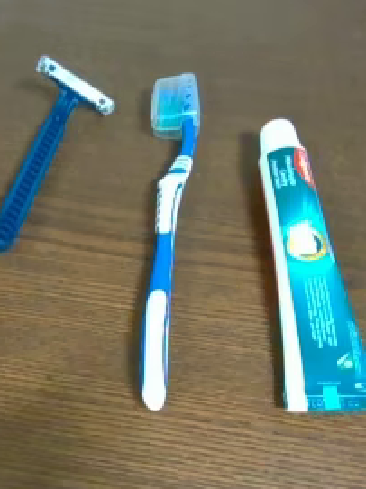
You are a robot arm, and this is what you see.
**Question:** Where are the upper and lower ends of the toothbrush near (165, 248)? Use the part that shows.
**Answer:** (185, 74) and (146, 409)

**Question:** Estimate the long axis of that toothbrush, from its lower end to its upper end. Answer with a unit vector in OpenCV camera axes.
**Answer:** x=0.06, y=-0.73, z=0.68

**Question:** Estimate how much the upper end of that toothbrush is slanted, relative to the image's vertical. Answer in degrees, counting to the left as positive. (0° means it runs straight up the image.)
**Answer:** -7

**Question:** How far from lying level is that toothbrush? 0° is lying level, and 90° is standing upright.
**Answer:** 0°.

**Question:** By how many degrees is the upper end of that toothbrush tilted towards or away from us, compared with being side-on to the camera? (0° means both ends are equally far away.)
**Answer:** 46° away.

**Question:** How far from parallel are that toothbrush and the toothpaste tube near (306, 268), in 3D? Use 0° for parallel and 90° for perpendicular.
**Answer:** 11°.

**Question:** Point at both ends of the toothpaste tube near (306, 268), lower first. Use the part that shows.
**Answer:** (336, 416) and (275, 119)

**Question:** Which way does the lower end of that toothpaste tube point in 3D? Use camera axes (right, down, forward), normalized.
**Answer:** x=0.08, y=0.82, z=-0.57

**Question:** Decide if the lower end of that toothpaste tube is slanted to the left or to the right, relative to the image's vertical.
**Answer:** Right.

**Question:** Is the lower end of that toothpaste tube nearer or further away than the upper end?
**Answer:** Nearer.

